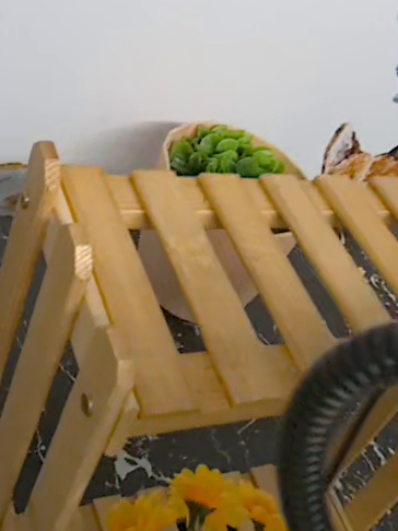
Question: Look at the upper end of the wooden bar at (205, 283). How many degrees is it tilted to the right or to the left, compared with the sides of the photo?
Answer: 23 degrees left

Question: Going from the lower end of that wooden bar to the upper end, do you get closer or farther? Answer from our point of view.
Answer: Farther

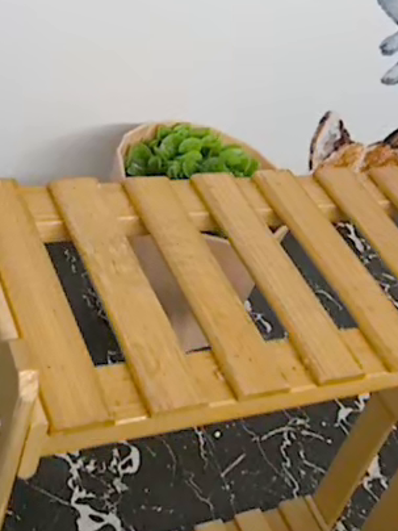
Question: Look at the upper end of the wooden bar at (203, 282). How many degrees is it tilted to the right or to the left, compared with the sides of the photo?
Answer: 29 degrees left

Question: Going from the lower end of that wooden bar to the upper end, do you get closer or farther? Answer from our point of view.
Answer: Farther

